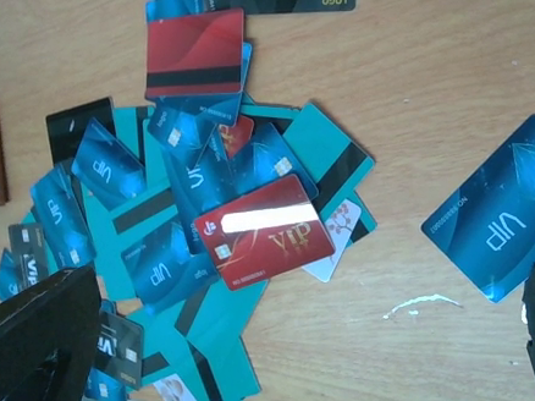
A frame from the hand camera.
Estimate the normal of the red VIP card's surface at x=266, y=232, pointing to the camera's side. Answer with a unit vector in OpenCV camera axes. (-0.44, 0.31, -0.84)
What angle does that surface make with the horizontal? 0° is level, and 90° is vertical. 9°.
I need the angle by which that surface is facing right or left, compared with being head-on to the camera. 28° left.
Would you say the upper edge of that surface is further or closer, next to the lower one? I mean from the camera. Closer.
